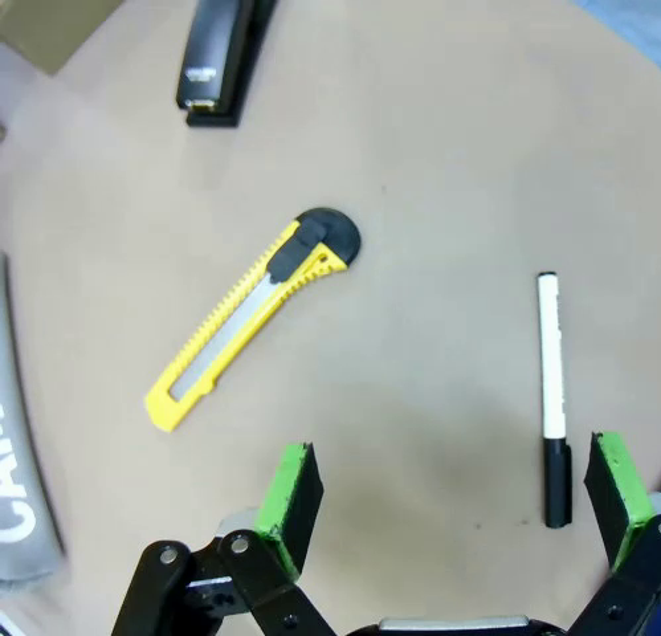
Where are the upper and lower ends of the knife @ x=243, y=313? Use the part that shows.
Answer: x=342, y=210 and x=151, y=422
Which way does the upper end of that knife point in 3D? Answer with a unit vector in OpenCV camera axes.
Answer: [0.69, -0.72, -0.06]
